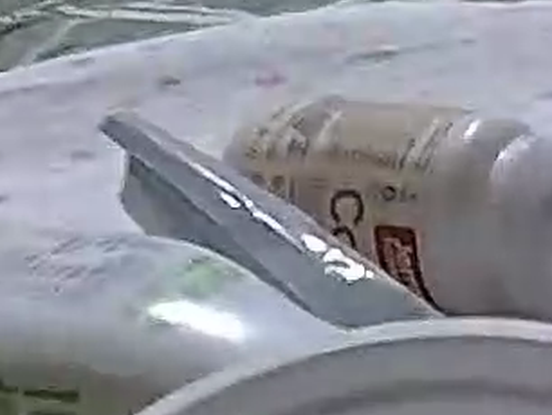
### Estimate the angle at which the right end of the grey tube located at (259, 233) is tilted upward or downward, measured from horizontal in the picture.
Down by 31 degrees.

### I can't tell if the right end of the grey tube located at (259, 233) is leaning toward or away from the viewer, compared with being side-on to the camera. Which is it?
Toward.

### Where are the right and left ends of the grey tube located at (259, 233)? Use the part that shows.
(421, 335) and (94, 137)

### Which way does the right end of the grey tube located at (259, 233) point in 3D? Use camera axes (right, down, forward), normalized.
(0.61, 0.36, -0.71)

